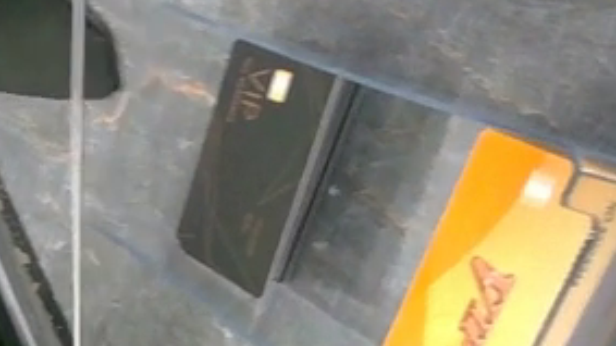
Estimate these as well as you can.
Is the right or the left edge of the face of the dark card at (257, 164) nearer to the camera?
The right edge
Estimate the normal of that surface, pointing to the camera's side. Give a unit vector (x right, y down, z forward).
(-0.70, -0.15, -0.70)
